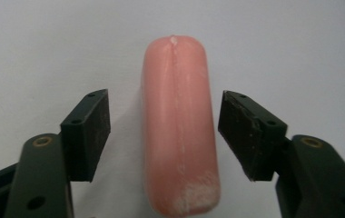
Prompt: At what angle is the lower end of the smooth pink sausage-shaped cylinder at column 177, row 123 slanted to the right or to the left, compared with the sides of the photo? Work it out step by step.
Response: Ends: lower column 186, row 216; upper column 168, row 36
Result: 6 degrees right

